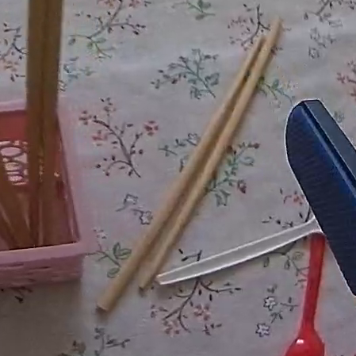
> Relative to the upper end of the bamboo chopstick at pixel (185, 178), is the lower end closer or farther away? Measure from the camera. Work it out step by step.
Ends: lower (101, 311); upper (260, 38)
Axis, upper to lower (right, down, forward): x=-0.46, y=0.80, z=-0.38
Result: closer
